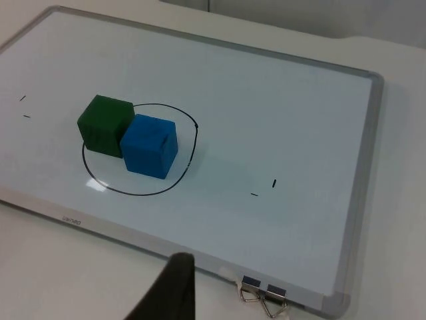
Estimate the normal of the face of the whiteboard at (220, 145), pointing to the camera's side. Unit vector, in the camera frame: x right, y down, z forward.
[0.02, -0.67, -0.75]
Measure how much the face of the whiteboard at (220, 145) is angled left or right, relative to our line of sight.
right by 2 degrees
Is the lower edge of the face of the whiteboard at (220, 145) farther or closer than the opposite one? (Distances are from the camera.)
closer
